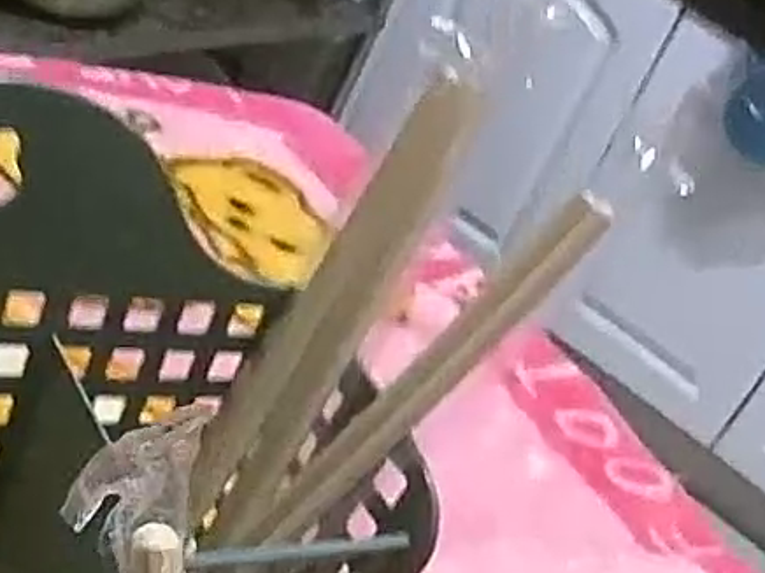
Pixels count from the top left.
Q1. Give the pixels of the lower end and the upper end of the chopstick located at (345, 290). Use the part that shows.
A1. (215, 502) and (472, 75)

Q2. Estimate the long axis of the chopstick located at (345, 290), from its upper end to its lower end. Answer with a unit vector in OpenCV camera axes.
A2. [-0.52, 0.85, 0.05]

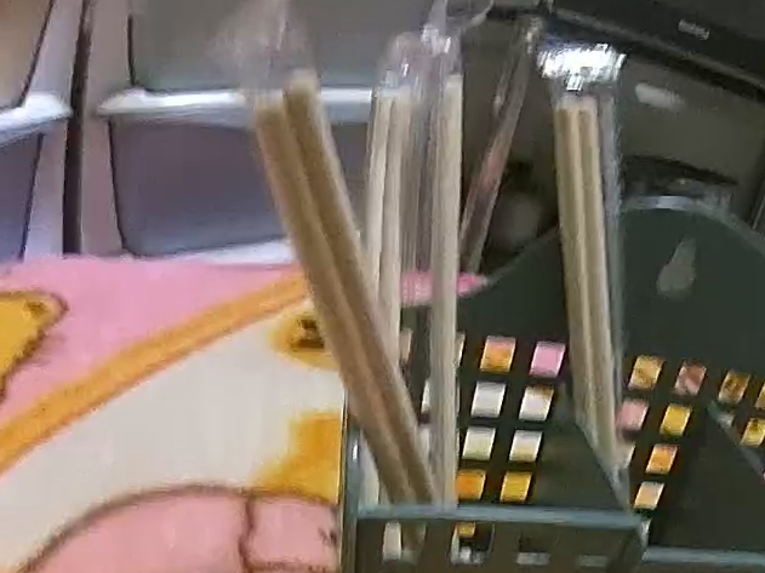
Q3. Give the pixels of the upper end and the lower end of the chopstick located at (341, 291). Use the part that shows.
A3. (274, 81) and (419, 503)

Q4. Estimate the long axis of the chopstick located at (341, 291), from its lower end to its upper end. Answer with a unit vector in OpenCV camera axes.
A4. [-0.28, -0.86, -0.42]

